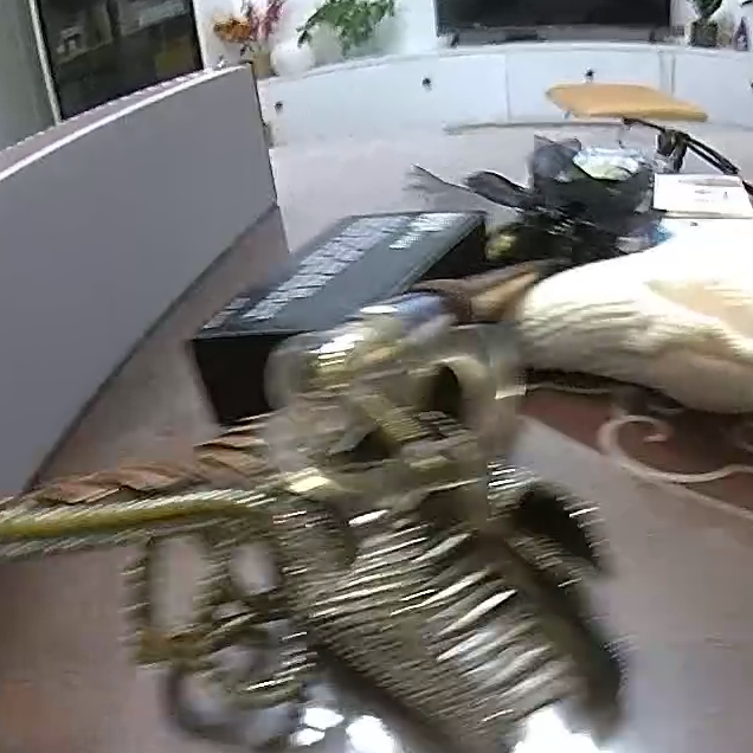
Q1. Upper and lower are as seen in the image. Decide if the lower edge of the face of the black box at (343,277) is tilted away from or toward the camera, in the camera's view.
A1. Toward

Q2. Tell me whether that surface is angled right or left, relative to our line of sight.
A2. Left

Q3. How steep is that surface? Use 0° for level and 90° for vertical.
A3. 0 degrees

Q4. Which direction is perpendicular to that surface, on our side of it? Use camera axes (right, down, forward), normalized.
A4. [-0.19, -0.86, -0.48]

